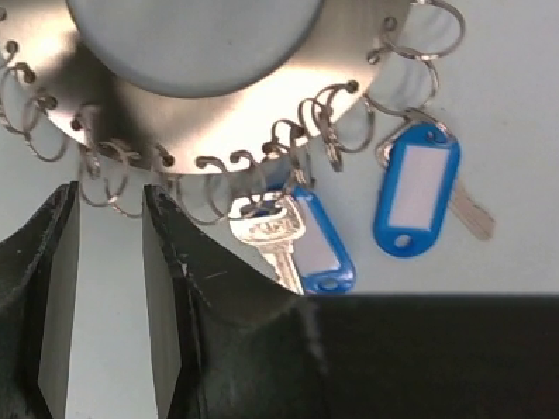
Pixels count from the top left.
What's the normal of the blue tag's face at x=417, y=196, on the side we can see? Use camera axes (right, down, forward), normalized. [0.12, 0.37, -0.92]
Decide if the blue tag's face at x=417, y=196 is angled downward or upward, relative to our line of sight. downward
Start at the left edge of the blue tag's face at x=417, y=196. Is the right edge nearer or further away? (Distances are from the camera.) further away
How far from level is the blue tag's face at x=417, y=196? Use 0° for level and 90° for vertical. 6 degrees
